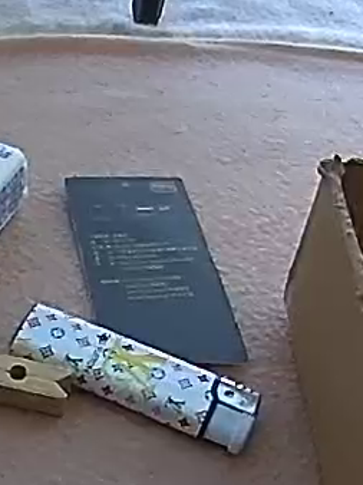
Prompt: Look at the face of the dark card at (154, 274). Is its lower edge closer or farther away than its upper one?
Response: Closer

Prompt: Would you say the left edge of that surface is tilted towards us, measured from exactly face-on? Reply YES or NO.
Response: YES

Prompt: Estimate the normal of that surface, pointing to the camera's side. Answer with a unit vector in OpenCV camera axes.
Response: (0.16, -0.73, -0.67)

